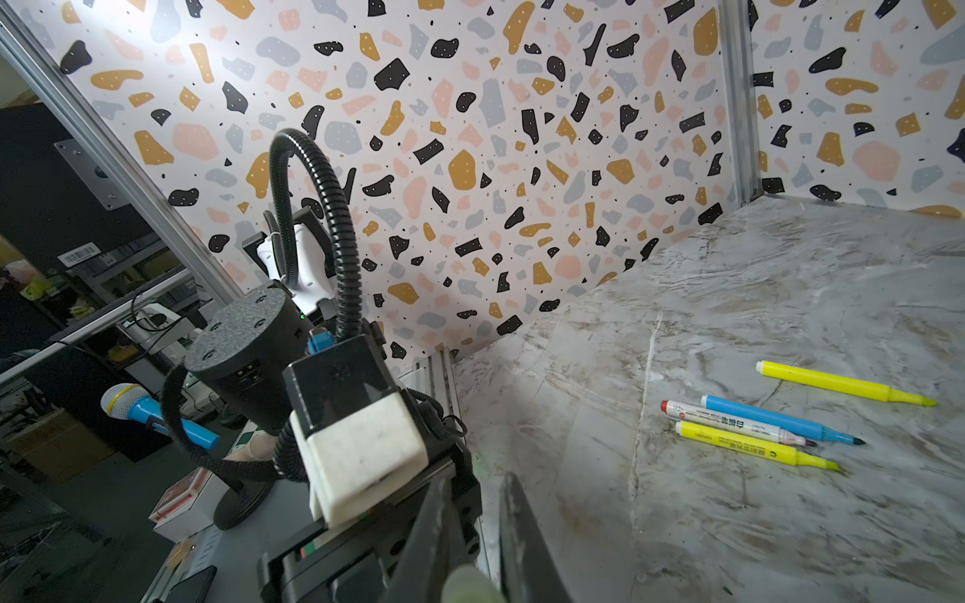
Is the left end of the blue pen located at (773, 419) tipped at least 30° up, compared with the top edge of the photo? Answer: No.
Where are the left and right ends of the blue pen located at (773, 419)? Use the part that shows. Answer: (701, 399) and (865, 444)
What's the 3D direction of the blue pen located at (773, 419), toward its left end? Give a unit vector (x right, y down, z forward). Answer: [-0.67, -0.10, 0.73]
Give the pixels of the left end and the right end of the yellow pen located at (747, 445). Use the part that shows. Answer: (675, 426) and (839, 469)
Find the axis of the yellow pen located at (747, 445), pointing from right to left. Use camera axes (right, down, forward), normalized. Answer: [-0.73, -0.03, 0.68]
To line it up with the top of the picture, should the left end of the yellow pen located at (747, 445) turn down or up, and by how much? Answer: Turn it down by 14°.
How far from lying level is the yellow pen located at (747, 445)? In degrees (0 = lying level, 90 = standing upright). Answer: 2°.
